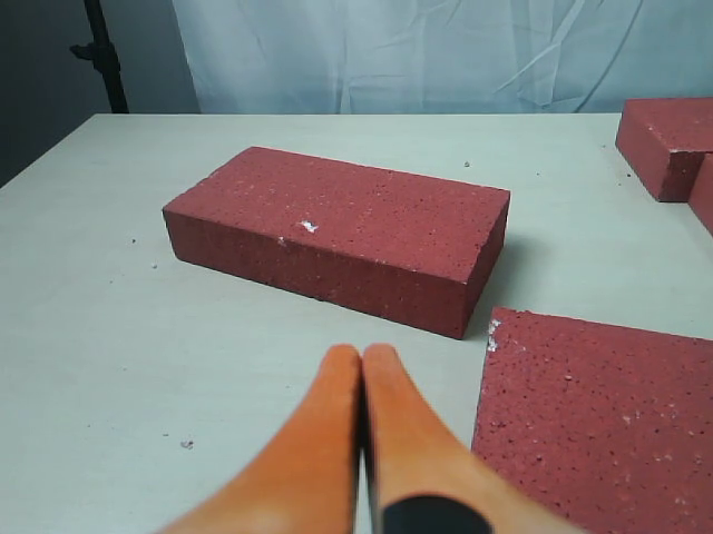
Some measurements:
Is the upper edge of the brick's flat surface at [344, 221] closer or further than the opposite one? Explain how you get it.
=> Normal (right, down, forward): [-0.05, -0.79, -0.60]
Result: further
